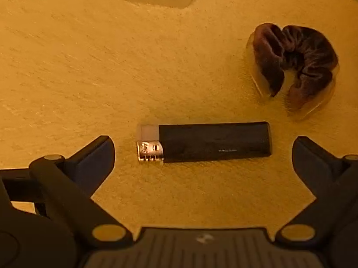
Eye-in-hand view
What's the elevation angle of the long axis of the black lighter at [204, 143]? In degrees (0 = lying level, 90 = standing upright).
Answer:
1°
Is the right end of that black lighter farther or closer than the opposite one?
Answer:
farther
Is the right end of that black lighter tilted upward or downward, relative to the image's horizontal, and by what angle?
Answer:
2° up
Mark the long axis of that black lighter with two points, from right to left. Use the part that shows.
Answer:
[271, 139] and [137, 144]
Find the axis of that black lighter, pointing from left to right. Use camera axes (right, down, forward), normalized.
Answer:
[1.00, -0.03, 0.09]
